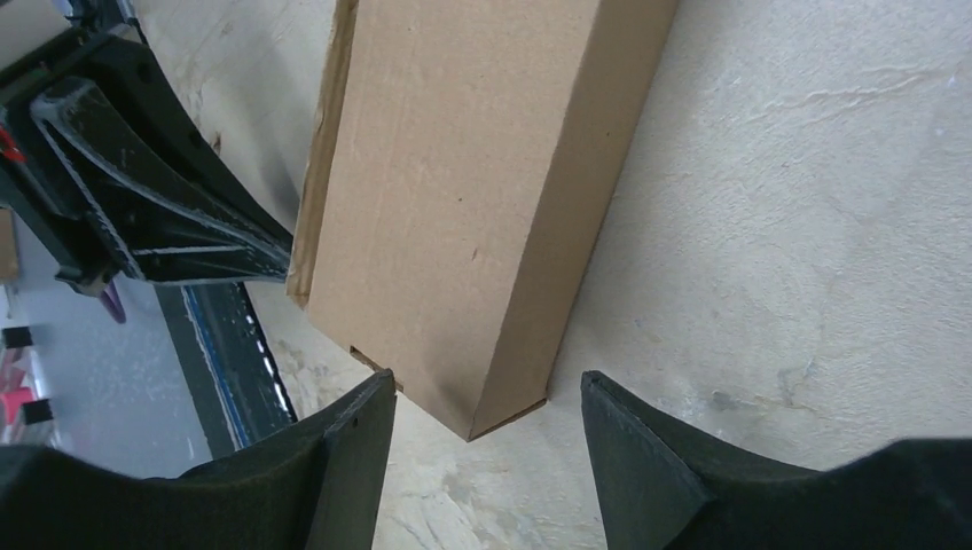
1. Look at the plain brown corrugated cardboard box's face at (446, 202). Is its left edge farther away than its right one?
yes
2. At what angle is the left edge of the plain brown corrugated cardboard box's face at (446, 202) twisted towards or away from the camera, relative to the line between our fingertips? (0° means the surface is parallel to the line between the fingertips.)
36 degrees away
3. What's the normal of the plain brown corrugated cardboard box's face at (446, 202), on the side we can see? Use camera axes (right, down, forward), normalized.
[-0.60, 0.08, -0.80]
